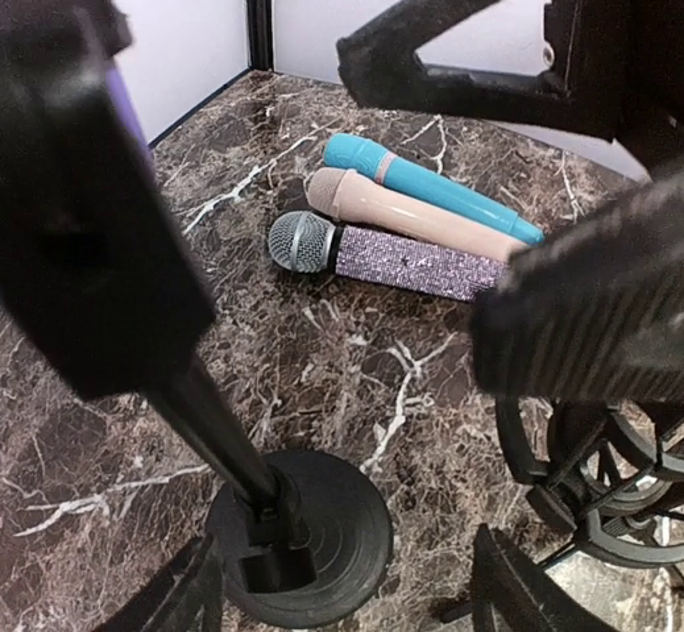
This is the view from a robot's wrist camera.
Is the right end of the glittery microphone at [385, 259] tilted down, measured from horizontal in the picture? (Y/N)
Y
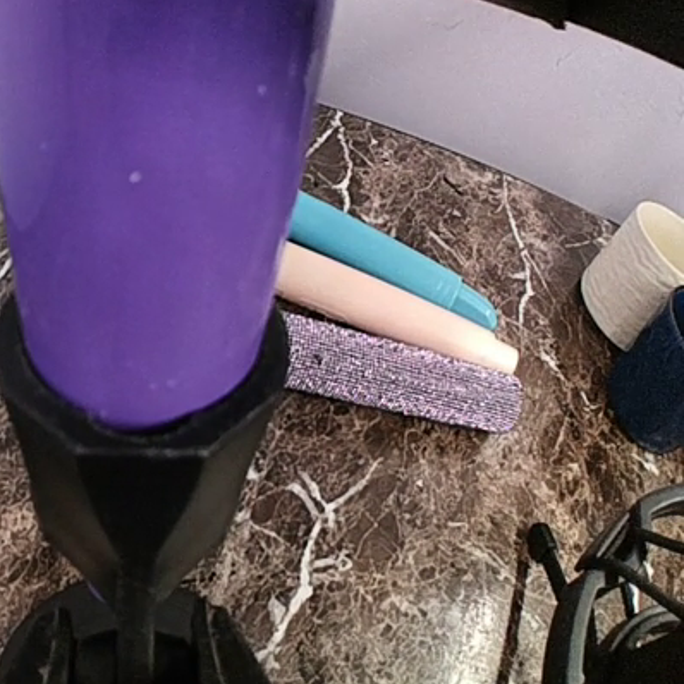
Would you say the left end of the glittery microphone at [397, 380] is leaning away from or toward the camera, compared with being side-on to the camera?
toward
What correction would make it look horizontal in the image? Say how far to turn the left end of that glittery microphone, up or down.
turn it 15 degrees down
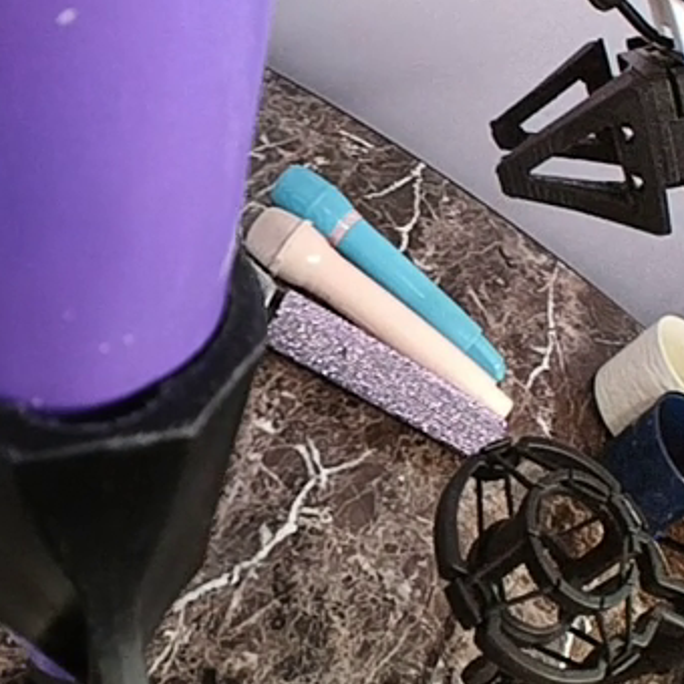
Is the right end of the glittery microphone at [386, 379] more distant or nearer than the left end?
more distant
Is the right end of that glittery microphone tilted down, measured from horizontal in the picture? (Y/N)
Y
